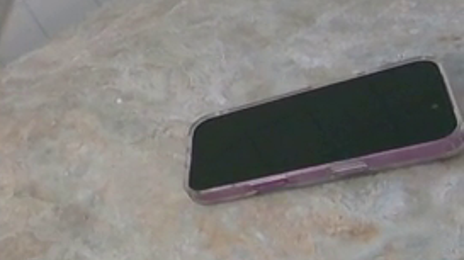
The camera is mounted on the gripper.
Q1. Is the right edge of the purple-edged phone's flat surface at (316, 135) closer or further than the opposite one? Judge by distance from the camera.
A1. closer

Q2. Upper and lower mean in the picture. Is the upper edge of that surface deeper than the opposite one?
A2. yes

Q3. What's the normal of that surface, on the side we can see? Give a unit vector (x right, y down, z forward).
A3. x=-0.39, y=-0.69, z=-0.61

